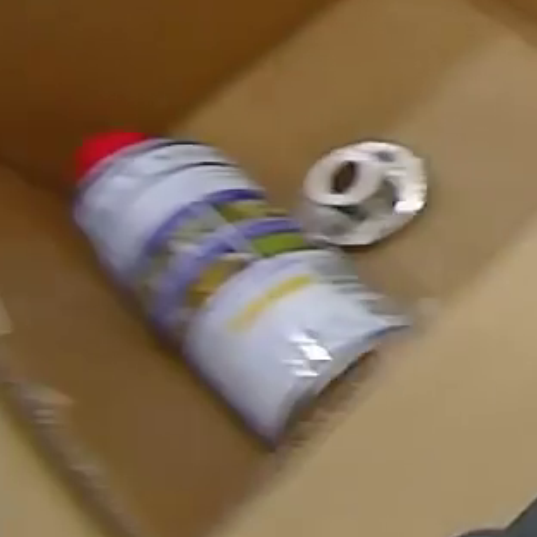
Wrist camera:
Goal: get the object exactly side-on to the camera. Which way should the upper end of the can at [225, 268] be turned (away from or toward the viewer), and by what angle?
Turn it toward the viewer by 42°.
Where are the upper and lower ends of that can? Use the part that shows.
[102, 132] and [343, 390]
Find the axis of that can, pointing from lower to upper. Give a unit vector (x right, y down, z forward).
x=-0.49, y=-0.59, z=0.64
